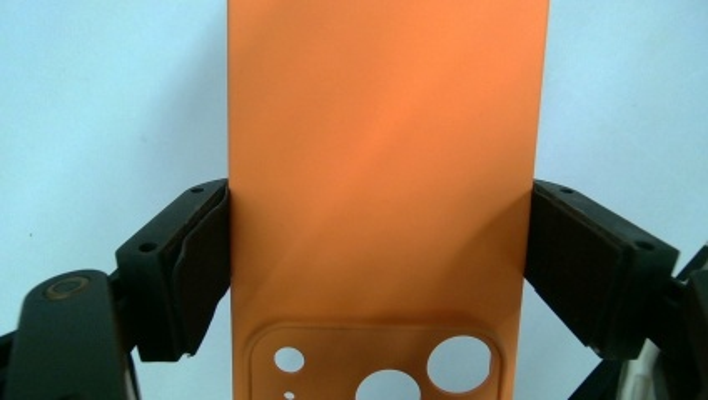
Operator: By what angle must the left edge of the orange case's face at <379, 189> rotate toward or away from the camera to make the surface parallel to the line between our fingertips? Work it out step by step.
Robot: Normal (right, down, forward): [0.02, 0.13, -0.99]
Line between the fingertips: [1.00, 0.00, 0.00]
Result: Turn it away from the camera by 1°.
